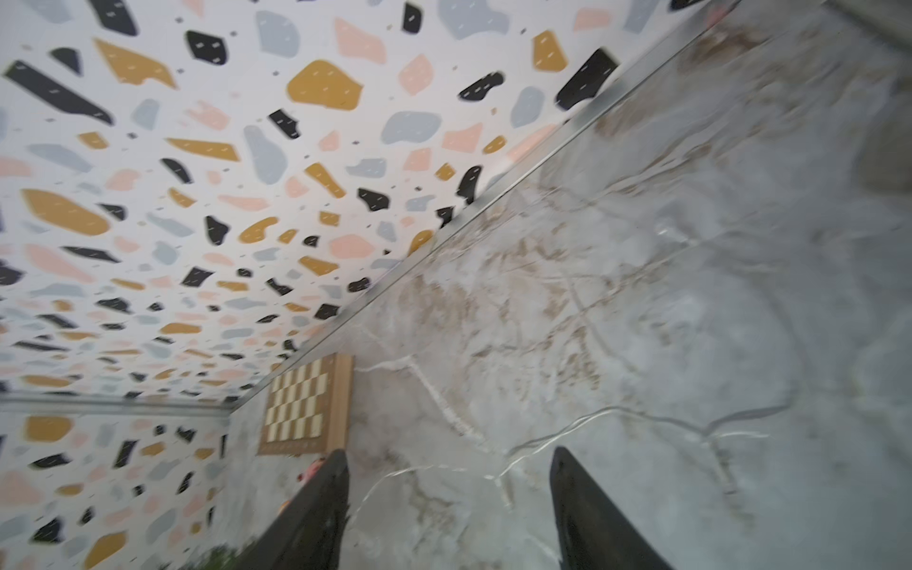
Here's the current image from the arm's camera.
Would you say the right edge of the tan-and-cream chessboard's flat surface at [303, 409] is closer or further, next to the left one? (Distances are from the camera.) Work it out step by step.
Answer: Normal (right, down, forward): x=-0.67, y=-0.29, z=-0.68
Result: Closer.
